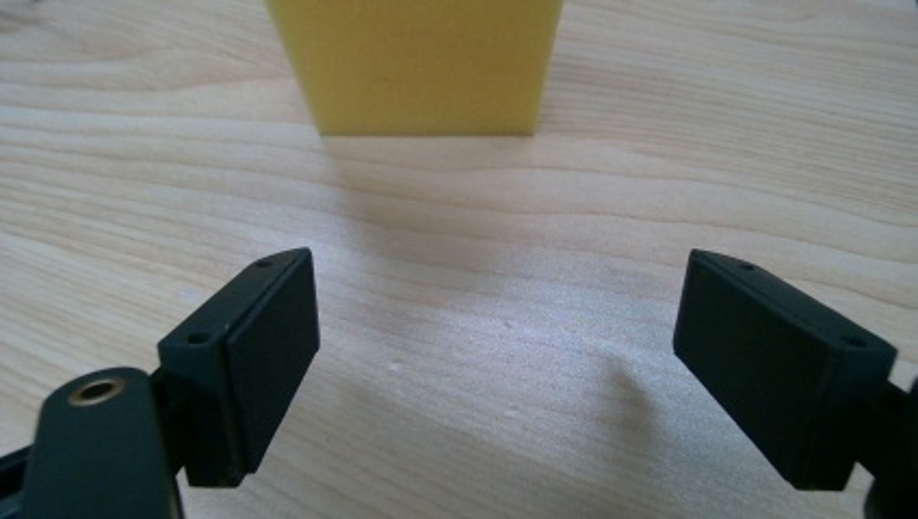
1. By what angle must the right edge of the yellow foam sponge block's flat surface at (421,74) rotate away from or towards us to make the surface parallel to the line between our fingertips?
0°
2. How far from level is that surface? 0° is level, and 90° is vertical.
83°
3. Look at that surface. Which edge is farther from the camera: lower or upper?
lower
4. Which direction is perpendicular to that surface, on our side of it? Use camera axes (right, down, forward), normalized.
(0.00, 0.92, -0.40)
